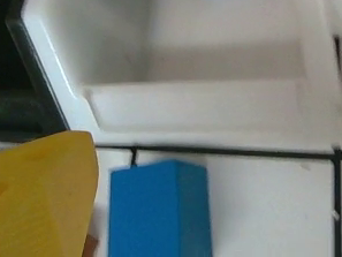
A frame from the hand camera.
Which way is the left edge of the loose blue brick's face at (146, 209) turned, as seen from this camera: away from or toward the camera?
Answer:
Away from the camera
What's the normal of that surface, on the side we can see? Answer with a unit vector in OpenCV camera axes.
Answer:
(-0.46, -0.18, -0.87)
